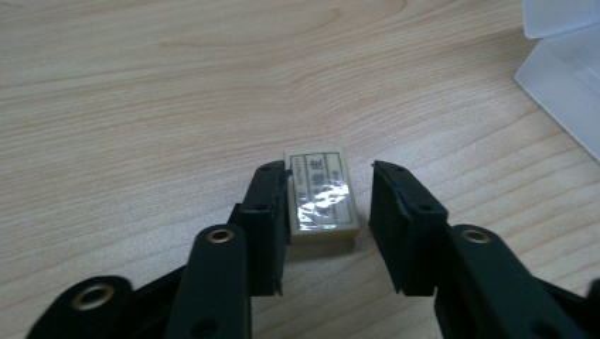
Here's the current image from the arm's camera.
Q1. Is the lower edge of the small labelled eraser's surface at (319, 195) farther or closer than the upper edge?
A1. Closer.

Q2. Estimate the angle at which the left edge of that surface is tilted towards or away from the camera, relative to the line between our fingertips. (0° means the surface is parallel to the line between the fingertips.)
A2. 2 deg towards.

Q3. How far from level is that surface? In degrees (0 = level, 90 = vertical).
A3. 1 deg.

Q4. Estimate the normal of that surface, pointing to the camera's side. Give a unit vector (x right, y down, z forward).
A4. (0.03, -0.51, -0.86)

